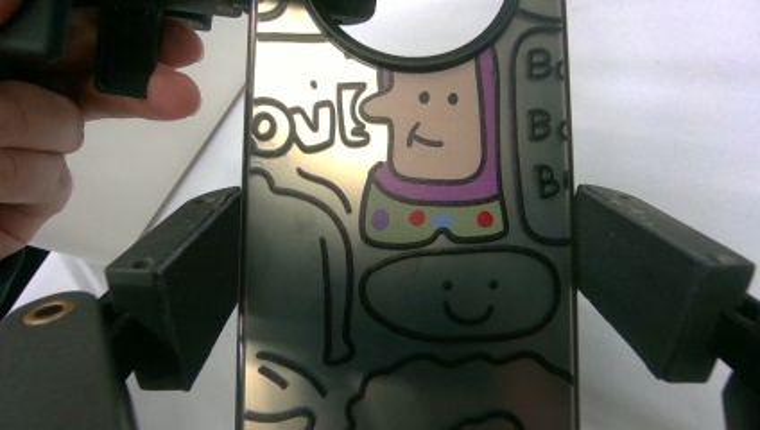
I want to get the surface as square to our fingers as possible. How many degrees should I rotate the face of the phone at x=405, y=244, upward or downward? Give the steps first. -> Normal (right, down, forward): x=0.03, y=-0.13, z=-0.99
Fingers: x=-0.01, y=-0.31, z=0.95
Result: turn it 25° down
